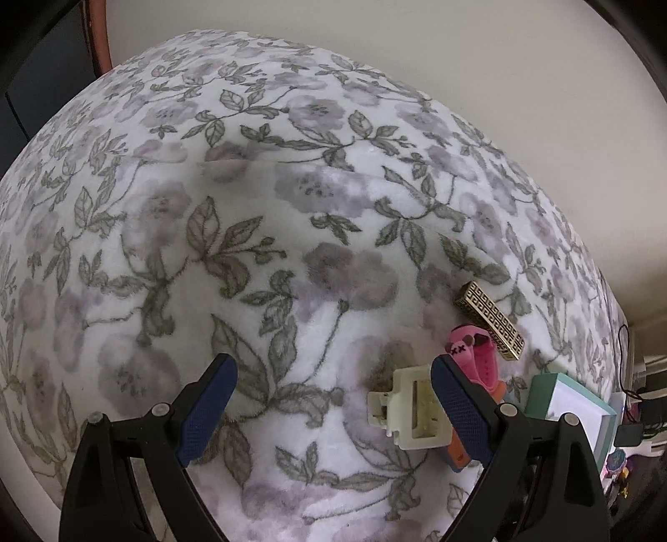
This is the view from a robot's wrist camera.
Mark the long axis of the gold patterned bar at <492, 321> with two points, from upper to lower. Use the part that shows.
<460, 287> and <521, 357>
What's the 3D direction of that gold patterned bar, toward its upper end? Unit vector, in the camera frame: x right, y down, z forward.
x=-0.74, y=-0.66, z=0.11
